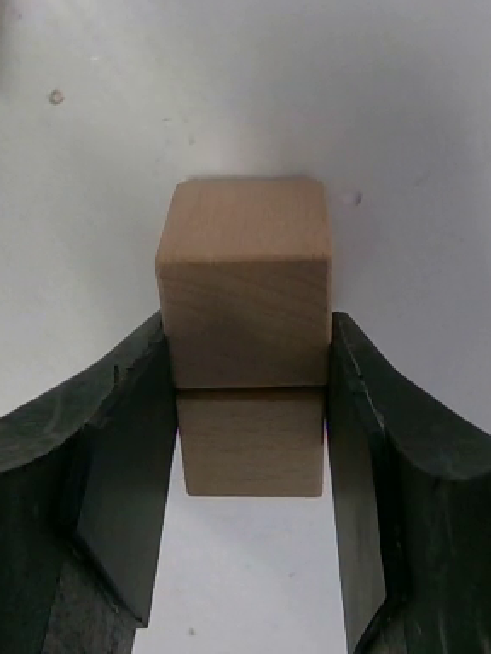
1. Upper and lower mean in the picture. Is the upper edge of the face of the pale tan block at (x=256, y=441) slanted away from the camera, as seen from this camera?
No
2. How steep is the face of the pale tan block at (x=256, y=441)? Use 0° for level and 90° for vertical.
2 deg
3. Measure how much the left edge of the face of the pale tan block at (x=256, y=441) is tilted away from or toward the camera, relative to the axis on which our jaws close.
0 deg
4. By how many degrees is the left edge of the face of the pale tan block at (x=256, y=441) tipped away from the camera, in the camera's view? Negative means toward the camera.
3
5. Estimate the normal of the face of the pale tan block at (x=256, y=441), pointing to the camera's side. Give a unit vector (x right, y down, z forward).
[-0.05, 0.64, -0.77]
